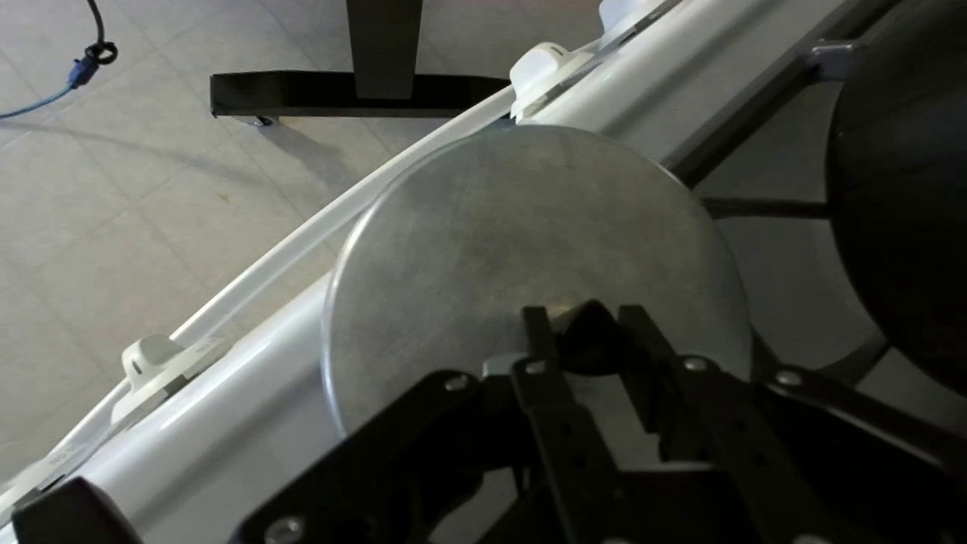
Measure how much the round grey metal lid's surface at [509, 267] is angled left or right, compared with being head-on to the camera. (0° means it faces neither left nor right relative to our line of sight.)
9 degrees right

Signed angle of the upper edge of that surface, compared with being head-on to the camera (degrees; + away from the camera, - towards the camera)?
6

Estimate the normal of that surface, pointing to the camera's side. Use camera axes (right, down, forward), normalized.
[0.11, -0.10, -0.99]

